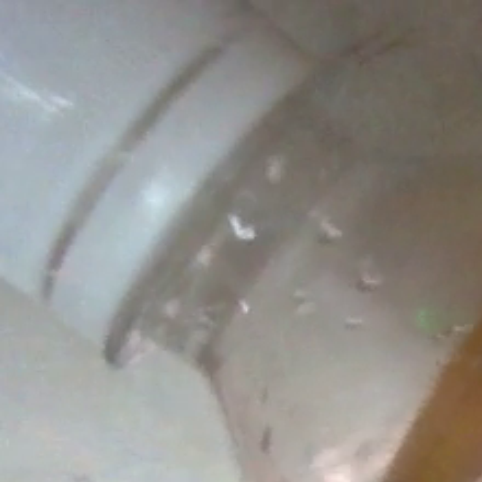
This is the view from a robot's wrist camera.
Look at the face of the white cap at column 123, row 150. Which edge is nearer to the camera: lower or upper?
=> upper
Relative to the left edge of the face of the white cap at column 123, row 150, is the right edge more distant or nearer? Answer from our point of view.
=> nearer
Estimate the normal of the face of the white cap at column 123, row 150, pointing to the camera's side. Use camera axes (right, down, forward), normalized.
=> x=-0.36, y=0.38, z=-0.86
